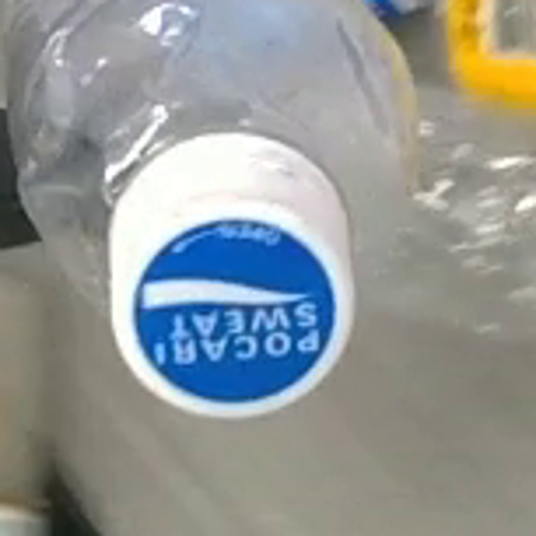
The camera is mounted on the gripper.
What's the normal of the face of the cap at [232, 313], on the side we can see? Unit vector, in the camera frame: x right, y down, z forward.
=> (0.08, 0.41, -0.91)
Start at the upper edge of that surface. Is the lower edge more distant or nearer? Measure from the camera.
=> More distant
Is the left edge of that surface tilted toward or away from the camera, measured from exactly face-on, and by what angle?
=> Toward the camera by 4°
